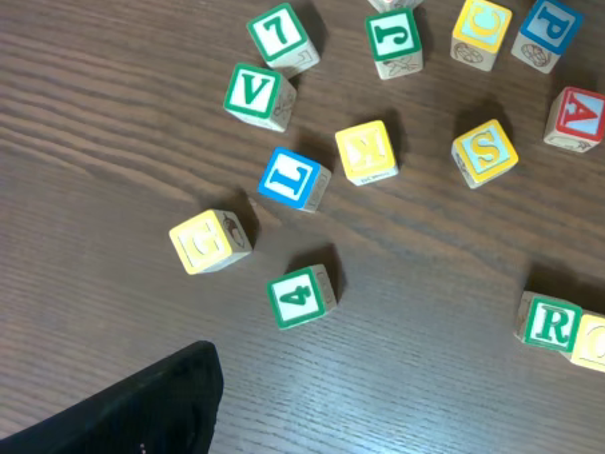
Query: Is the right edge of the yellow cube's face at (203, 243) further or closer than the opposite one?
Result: closer
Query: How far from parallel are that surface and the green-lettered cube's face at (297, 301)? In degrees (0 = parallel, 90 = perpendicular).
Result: 1°
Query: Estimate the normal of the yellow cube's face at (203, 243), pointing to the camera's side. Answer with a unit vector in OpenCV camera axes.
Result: [-0.30, -0.04, -0.95]
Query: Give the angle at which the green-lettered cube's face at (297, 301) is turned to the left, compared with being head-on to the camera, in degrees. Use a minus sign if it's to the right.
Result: 17
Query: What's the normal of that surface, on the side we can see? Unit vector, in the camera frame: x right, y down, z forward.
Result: [-0.29, -0.05, -0.96]
